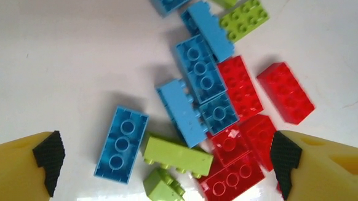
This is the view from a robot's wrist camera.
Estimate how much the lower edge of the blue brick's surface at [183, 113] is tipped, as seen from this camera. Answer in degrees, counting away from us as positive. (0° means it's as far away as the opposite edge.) 7
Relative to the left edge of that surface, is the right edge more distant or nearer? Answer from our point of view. More distant.
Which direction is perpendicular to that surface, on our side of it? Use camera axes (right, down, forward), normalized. (0.24, 0.06, -0.97)
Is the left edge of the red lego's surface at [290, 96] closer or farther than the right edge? Closer.
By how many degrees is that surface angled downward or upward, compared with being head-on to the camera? 0°.
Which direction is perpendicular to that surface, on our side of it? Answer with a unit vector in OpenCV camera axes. (0.23, 0.05, -0.97)
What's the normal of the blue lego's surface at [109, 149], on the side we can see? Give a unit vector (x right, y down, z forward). (0.14, -0.02, -0.99)
